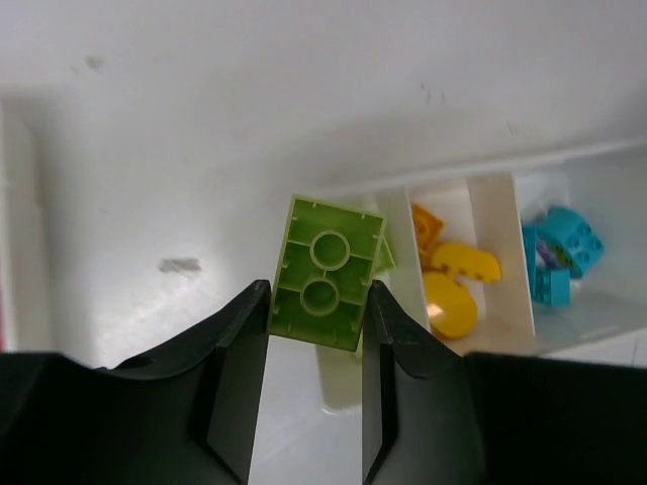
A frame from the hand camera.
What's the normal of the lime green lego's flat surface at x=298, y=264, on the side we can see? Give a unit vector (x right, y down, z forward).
(-0.03, -0.04, -1.00)
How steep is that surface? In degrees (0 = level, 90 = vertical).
13 degrees
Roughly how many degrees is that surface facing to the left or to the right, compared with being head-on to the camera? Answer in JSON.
{"direction": "left", "degrees": 5}
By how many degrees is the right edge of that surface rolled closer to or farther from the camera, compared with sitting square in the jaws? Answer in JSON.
{"direction": "closer", "degrees": 1}
